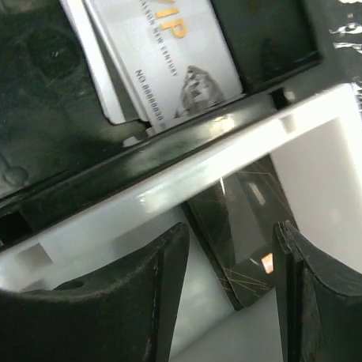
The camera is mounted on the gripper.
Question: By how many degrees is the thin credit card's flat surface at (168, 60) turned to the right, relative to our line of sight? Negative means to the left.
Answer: 13

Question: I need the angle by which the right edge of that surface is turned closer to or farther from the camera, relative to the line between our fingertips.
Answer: 24 degrees farther from the camera.

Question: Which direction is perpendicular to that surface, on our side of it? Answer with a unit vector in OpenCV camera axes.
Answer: x=0.24, y=0.06, z=-0.97

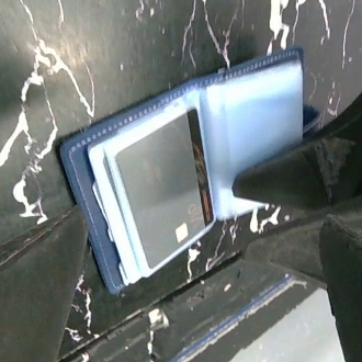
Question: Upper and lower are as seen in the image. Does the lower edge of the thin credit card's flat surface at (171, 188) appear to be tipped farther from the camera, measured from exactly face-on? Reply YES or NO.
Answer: YES

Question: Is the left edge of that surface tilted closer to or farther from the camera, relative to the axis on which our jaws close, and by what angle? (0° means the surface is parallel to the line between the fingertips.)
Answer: 44 degrees closer to the camera.

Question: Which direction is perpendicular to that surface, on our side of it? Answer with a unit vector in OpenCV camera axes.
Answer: x=0.65, y=0.39, z=-0.66

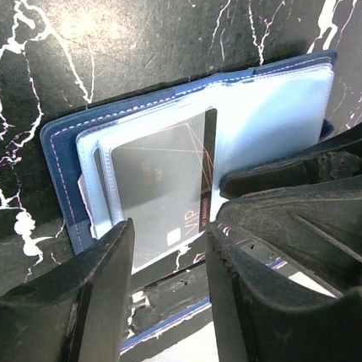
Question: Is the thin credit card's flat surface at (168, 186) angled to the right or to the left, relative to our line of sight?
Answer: To the right.

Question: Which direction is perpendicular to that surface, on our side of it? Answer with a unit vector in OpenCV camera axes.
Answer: x=0.56, y=0.55, z=-0.62

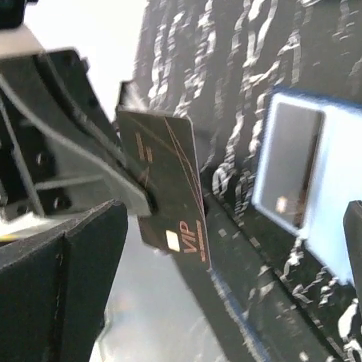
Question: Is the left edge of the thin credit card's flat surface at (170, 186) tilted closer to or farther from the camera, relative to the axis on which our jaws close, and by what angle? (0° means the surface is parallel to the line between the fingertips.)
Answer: 33 degrees farther from the camera.

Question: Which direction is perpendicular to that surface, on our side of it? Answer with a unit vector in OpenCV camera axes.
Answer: x=-0.66, y=0.39, z=-0.64

